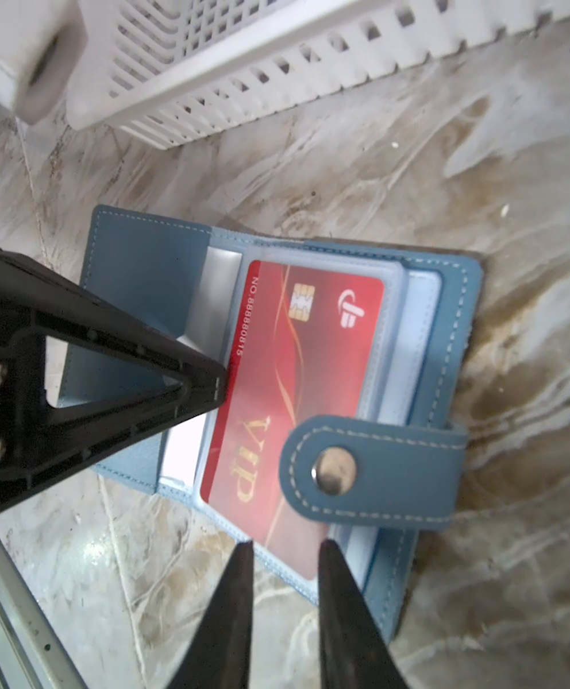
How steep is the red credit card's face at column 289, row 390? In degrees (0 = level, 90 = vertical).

0 degrees

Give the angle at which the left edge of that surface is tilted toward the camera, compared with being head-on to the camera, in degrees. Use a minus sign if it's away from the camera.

-35

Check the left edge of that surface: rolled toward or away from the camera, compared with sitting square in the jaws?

away

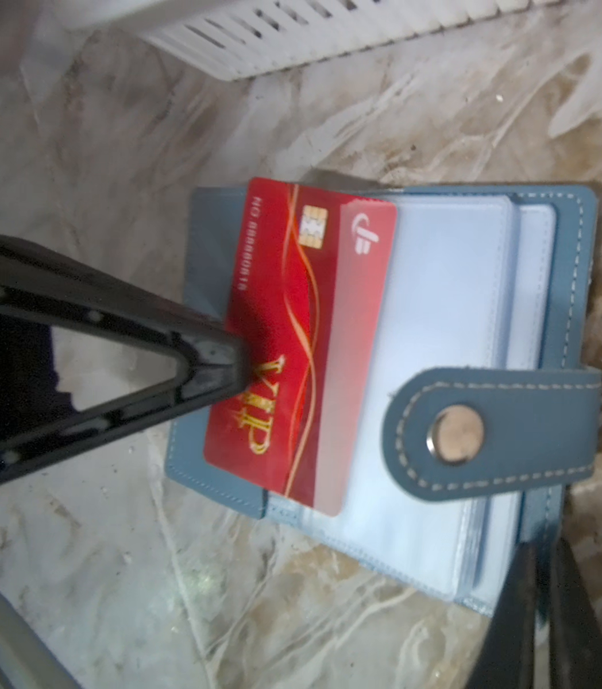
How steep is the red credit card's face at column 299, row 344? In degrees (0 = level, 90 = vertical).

5 degrees

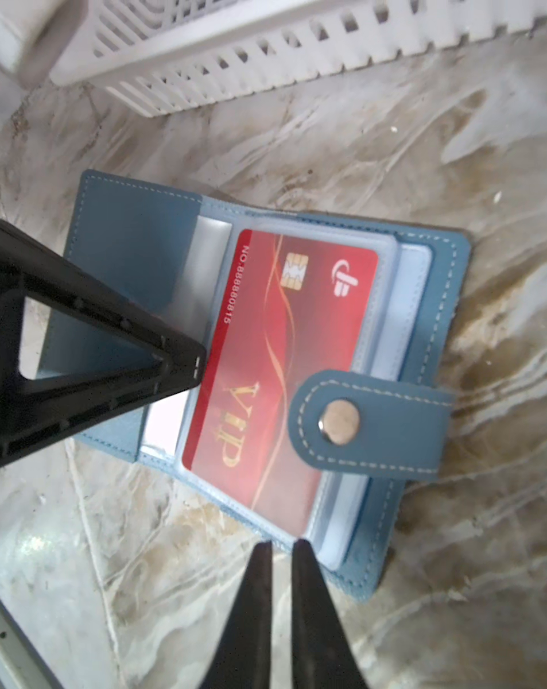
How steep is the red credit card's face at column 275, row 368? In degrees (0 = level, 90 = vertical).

2 degrees

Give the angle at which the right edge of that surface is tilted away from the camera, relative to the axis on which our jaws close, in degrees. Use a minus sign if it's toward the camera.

-29

